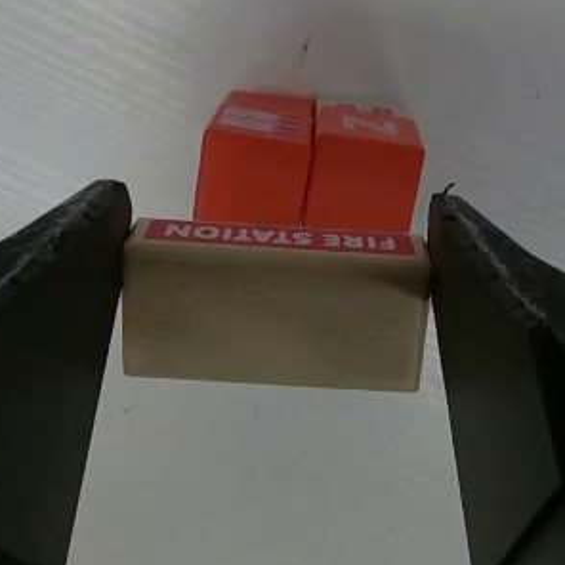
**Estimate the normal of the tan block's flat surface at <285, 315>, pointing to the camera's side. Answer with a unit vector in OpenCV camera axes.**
[-0.04, 0.44, -0.90]

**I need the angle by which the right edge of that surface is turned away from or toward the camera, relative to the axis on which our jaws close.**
0 degrees

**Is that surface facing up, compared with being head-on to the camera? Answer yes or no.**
No

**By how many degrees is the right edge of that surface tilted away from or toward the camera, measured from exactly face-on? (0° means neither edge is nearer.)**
Toward by 2 degrees

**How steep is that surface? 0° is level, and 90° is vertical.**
2 degrees

